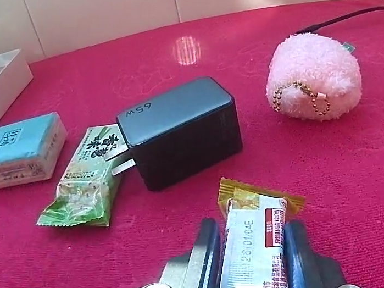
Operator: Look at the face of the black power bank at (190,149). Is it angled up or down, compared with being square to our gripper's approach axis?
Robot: down
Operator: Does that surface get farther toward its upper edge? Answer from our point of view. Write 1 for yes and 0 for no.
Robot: 0
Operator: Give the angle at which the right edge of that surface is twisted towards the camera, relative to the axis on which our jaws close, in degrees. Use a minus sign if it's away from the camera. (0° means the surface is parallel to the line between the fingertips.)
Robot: -30
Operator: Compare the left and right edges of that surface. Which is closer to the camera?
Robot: the left edge
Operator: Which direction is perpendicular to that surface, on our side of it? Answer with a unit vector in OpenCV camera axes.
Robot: (0.37, 0.50, -0.78)
